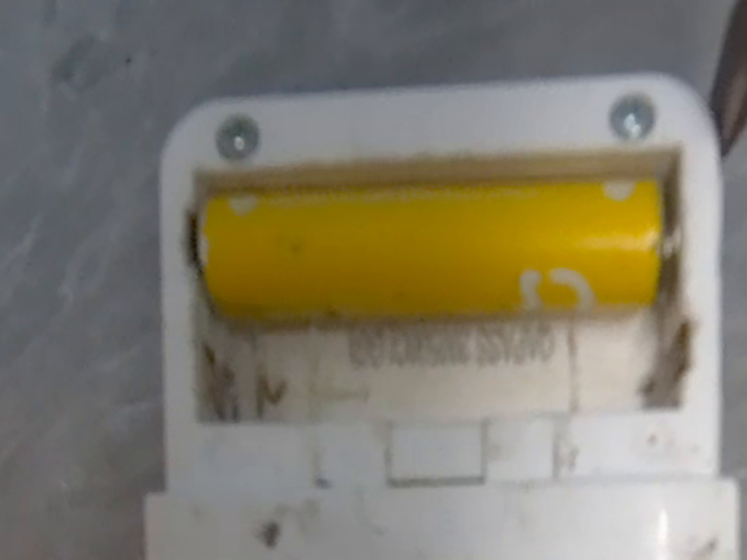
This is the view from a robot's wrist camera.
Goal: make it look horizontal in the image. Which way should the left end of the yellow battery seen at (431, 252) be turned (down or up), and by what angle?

turn it 2° up

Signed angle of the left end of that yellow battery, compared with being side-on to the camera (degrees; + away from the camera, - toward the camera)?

6

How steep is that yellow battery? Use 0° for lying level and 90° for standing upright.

16°

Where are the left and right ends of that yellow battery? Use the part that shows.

(199, 259) and (663, 246)

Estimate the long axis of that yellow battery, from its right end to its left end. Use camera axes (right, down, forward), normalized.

x=-0.99, y=0.04, z=0.16

